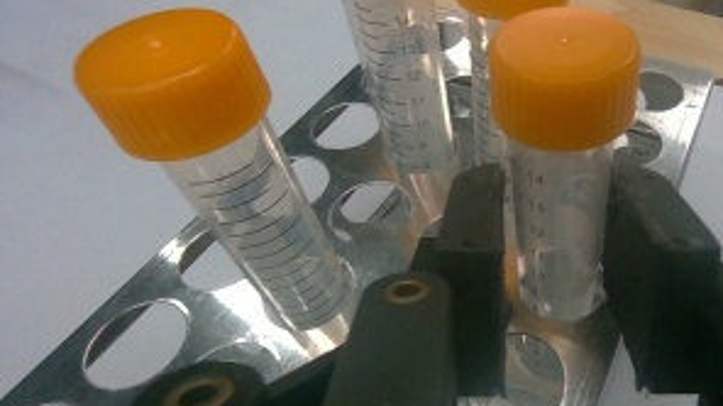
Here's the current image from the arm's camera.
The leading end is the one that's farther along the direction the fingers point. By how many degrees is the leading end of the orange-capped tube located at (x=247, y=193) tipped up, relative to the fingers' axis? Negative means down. -57
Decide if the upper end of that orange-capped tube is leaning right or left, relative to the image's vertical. Left.
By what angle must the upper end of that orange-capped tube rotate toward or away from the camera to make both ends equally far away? Turn it 45° away from the camera.
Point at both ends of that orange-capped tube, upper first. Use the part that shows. (x=132, y=20) and (x=344, y=338)
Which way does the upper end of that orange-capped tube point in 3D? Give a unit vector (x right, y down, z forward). [-0.26, -0.64, -0.72]
